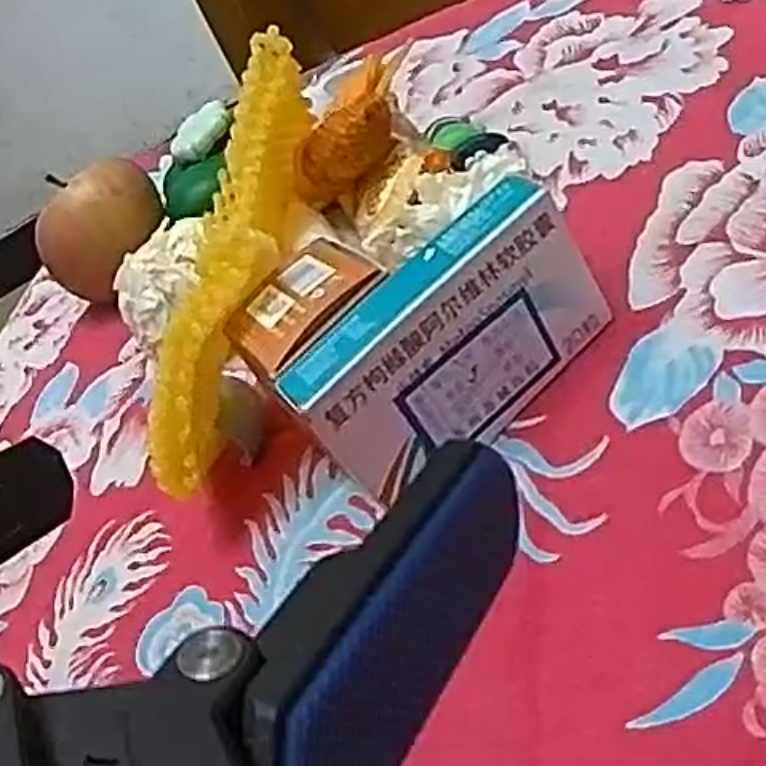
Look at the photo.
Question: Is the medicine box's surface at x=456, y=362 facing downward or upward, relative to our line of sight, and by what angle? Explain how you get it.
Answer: Normal (right, down, forward): x=0.44, y=0.34, z=-0.83
Result: 22° downward

